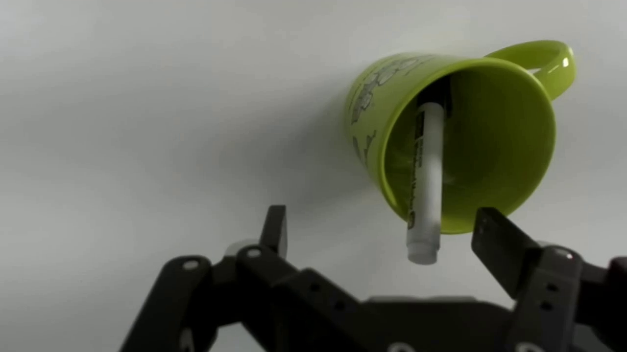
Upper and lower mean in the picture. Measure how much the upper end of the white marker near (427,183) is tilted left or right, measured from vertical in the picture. 2 deg right.
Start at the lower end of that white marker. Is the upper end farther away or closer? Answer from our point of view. Farther away.
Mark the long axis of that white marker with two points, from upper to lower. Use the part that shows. (430,102) and (423,264)
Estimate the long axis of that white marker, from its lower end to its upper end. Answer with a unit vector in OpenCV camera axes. [0.20, -0.82, 0.54]
